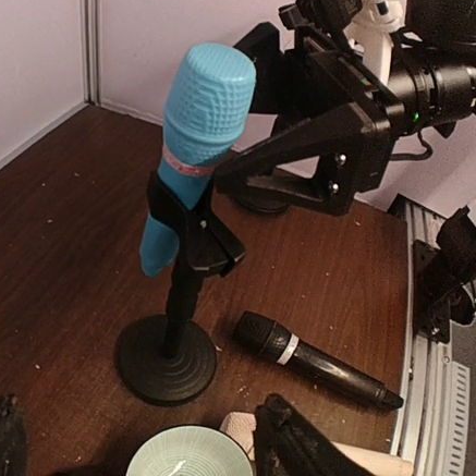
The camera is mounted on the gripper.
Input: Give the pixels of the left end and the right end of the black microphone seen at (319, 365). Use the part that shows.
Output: (238, 323) and (401, 406)
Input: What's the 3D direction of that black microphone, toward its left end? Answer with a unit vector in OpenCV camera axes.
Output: (-0.89, -0.45, 0.03)
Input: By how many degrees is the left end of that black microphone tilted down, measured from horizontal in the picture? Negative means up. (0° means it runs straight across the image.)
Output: -27
